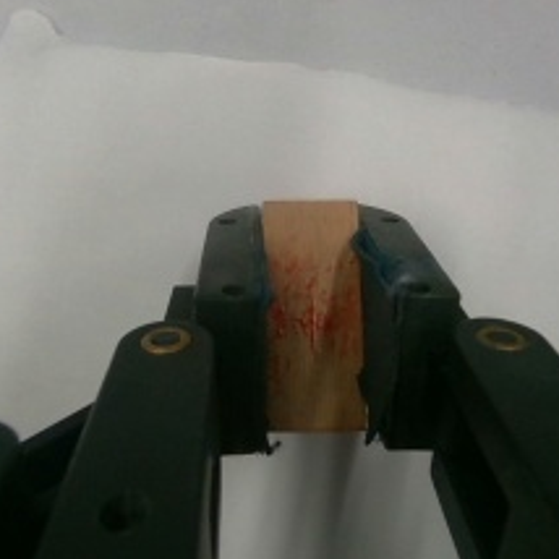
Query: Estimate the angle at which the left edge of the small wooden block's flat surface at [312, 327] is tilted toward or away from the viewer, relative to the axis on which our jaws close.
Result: Away by 2°.
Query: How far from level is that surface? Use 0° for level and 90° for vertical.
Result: 5°.
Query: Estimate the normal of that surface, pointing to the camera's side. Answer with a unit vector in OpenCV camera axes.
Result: x=-0.02, y=-0.09, z=-1.00
